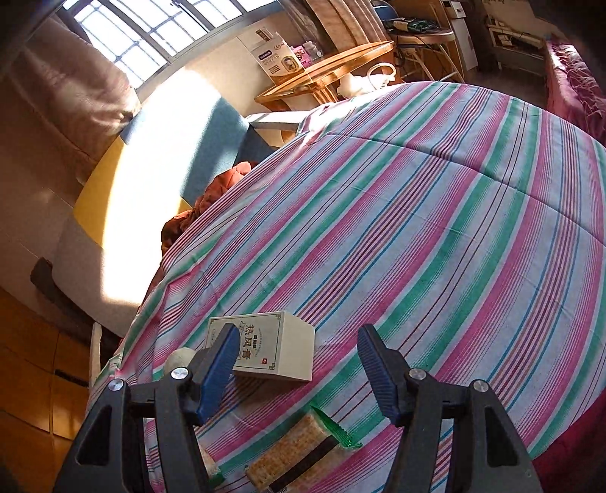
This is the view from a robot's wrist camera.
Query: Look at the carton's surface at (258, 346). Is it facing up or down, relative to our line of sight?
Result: up
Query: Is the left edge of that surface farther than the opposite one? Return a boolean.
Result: true
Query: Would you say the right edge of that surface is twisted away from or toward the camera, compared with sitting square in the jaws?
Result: toward
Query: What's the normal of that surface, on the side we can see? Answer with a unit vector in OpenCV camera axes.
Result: [-0.49, -0.52, -0.70]
